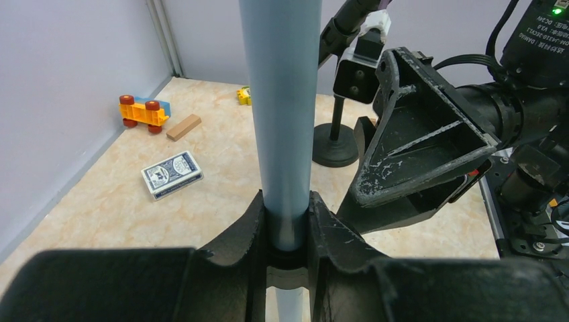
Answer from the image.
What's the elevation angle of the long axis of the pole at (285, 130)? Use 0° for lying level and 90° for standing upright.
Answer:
86 degrees
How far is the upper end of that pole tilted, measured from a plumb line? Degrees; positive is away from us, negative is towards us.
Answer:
4
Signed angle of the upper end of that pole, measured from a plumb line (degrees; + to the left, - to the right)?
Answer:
-1
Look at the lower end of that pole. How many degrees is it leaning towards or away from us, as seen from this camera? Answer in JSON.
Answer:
{"direction": "away", "degrees": 45}
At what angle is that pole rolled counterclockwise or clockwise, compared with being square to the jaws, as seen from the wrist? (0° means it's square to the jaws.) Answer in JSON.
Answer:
{"direction": "none", "degrees": 0}
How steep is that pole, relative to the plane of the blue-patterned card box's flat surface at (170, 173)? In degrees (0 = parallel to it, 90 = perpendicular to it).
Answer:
86 degrees
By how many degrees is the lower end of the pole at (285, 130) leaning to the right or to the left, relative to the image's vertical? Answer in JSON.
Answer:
{"direction": "none", "degrees": 0}
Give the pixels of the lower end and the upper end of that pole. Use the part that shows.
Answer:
(285, 251) and (284, 0)
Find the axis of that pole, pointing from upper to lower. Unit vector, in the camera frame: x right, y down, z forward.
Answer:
x=0.00, y=0.73, z=0.68
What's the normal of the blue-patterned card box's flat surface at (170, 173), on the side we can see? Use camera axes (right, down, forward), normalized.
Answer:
x=-0.01, y=-0.67, z=-0.74
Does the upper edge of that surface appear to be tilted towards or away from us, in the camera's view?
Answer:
Away
